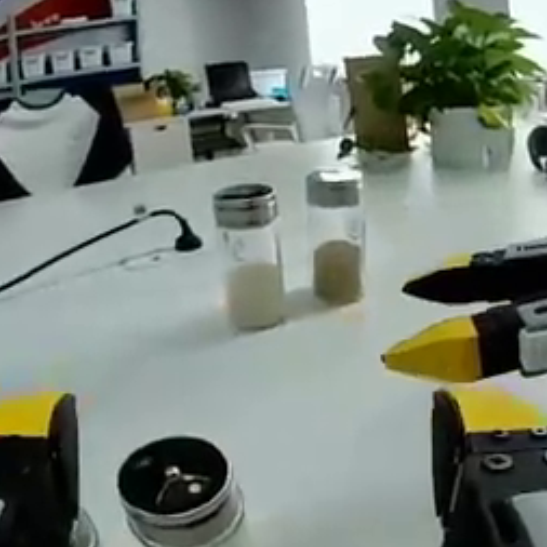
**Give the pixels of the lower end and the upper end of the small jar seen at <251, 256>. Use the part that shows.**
<261, 329> and <243, 184>

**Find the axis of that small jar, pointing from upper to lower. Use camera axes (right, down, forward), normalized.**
[0.10, 0.90, 0.43]

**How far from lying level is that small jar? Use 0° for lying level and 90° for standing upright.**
89°

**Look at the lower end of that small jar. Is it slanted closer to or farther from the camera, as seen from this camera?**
farther from the camera

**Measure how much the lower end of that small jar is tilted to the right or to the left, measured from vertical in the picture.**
to the right by 7°

